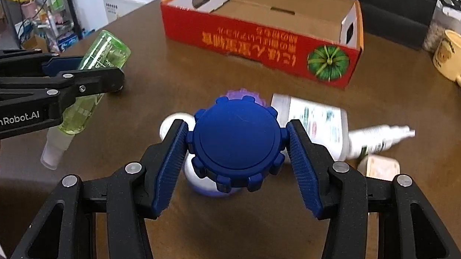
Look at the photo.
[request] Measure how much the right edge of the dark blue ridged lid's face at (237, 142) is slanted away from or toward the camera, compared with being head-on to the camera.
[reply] 0°
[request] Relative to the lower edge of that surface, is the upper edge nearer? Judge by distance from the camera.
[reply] no
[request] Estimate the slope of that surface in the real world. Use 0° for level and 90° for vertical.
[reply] 14°
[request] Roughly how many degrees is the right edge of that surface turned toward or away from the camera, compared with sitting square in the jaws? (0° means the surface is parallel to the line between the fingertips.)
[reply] 0°
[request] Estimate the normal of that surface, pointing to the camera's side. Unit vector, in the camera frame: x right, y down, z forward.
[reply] (-0.02, -0.39, -0.92)
